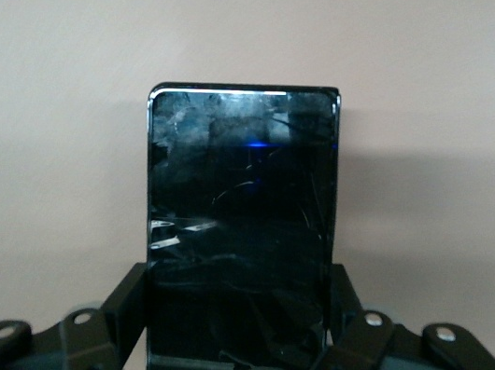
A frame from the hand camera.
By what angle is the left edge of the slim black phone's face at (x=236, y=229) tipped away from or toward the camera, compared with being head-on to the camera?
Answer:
7 degrees away
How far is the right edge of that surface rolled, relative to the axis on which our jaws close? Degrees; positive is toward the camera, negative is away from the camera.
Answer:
3
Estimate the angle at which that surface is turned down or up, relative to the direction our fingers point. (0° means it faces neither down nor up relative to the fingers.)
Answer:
2 degrees up
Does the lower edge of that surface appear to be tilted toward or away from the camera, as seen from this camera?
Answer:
away
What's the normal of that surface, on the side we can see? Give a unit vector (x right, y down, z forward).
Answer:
(-0.09, 0.18, -0.98)
